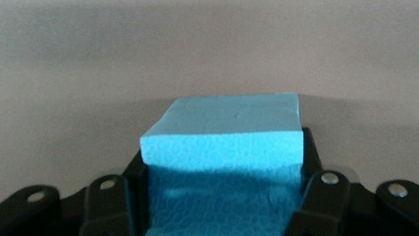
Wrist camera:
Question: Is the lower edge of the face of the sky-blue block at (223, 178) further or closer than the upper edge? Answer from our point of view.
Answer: Further

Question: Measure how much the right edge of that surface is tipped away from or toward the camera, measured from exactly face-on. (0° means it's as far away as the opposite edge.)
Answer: 9 deg toward the camera

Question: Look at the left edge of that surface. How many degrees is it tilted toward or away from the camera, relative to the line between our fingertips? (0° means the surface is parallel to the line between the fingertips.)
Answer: 4 deg away from the camera

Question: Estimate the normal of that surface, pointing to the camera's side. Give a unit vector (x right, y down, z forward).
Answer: (-0.19, 0.26, -0.95)

